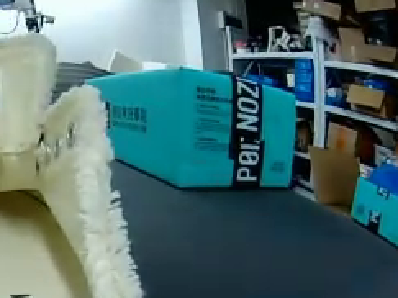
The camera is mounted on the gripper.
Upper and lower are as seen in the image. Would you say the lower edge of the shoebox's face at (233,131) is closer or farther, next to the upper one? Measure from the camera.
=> Farther.
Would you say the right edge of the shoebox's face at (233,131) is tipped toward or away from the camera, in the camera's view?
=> Away from the camera.
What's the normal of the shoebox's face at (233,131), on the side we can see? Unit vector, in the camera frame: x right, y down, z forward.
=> [0.59, 0.16, -0.79]
